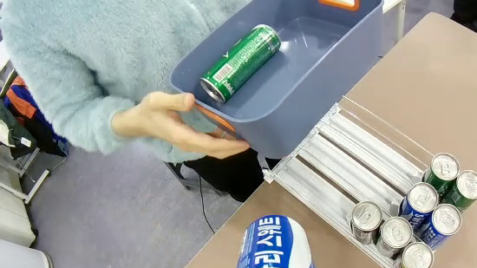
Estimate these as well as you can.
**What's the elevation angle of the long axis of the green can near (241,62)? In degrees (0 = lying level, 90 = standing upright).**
0°.

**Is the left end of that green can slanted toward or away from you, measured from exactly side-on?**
Toward.

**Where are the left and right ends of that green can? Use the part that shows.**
(209,95) and (275,30)

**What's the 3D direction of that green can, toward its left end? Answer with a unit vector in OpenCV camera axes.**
[-0.64, 0.74, -0.21]

